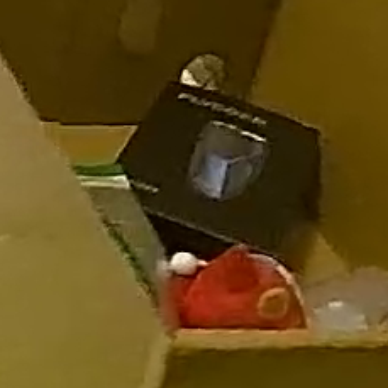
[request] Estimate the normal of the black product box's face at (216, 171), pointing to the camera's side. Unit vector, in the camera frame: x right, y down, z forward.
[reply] (0.25, -0.83, -0.50)
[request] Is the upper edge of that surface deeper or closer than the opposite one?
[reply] Deeper
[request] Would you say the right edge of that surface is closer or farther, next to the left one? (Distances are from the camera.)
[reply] Farther
